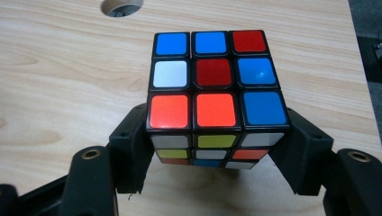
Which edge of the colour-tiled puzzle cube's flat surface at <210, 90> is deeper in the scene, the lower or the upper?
Upper.

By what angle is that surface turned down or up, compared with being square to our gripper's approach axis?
43 deg up.

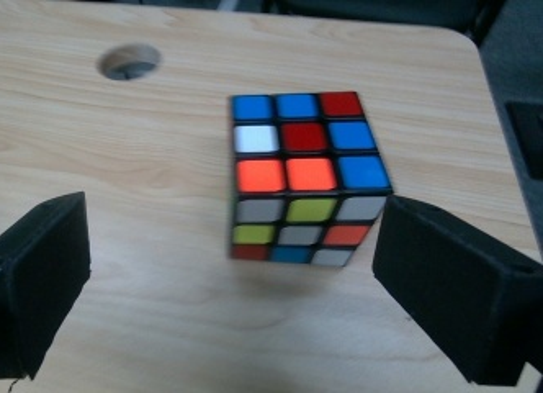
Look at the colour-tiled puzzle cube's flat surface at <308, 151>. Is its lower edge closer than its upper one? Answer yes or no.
Yes.

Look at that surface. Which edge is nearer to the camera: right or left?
Left.

